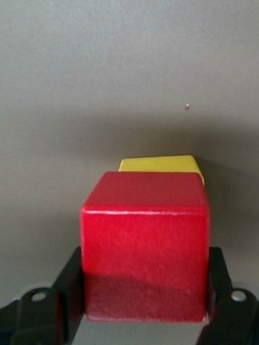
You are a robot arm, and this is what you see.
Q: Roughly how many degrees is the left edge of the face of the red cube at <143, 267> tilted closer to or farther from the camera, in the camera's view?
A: 6 deg farther from the camera
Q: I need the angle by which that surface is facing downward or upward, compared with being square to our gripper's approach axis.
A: 2 deg downward
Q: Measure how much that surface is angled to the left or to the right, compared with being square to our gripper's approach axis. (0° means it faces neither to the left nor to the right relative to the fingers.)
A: 1 deg to the left
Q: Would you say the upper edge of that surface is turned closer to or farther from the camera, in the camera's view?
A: closer to the camera
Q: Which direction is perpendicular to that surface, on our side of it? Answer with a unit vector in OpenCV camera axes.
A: [-0.13, 0.22, -0.97]
